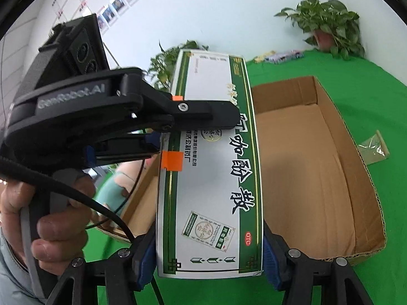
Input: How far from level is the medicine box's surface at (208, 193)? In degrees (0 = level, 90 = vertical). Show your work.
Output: Normal (right, down, forward): (0.09, -0.36, -0.93)
Up: (-0.48, -0.69, -0.54)
Result: 45°.
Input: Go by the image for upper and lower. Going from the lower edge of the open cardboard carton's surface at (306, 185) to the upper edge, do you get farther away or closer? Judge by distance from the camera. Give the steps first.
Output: Normal (right, down, forward): (-0.48, -0.70, -0.54)
Result: Farther away.
